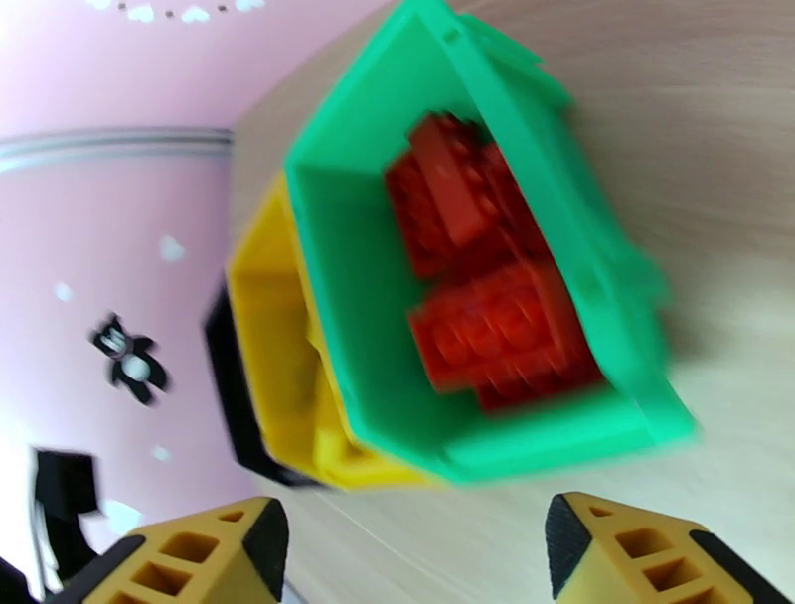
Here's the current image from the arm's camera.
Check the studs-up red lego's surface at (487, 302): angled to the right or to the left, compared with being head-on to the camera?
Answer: to the left
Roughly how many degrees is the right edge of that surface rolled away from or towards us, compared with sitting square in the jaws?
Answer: 43° towards us
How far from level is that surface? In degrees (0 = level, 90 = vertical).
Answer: 6°
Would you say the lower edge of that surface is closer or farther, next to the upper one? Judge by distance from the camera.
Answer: farther
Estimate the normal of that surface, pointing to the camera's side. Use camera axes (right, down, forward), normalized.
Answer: [-0.71, 0.14, -0.69]
